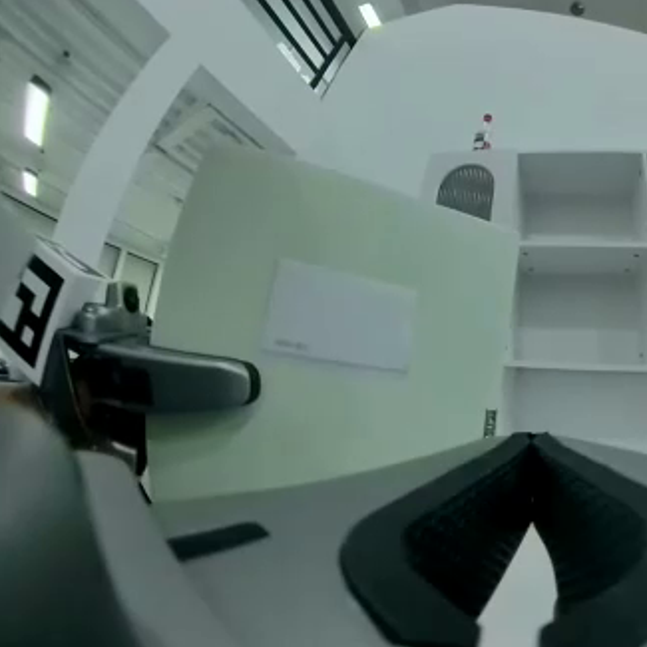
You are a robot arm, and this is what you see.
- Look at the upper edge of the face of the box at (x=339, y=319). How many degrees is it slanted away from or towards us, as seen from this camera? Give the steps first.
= Normal (right, down, forward): [-0.06, -0.01, -1.00]
Result: away from us by 1°
